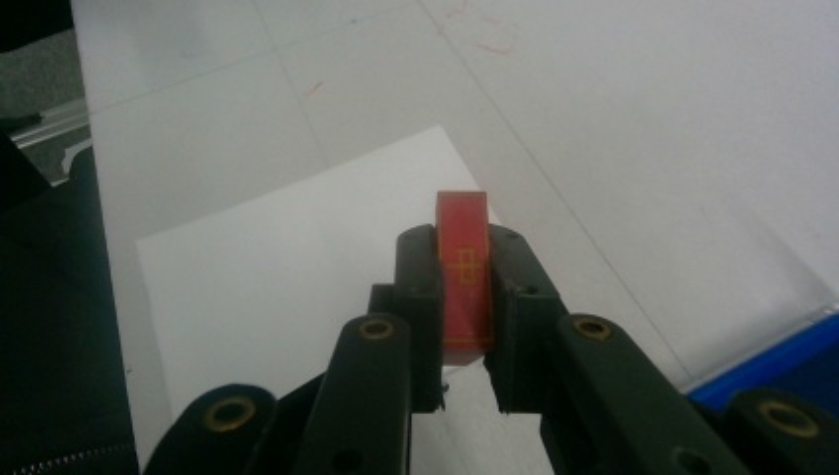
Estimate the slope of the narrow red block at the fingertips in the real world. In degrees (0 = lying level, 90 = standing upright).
4 degrees.
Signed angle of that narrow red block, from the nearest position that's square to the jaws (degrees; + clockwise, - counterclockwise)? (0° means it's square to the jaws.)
0
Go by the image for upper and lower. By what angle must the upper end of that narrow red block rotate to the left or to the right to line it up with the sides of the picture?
Turn it right by 2 degrees.
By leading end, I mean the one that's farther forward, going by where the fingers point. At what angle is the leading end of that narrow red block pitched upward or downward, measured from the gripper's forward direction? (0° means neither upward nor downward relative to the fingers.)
Up by 50 degrees.
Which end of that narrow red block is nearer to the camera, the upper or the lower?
Lower.
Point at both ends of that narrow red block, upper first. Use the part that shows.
(462, 190) and (469, 365)
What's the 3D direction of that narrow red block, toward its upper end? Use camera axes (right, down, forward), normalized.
[0.00, -0.92, 0.38]
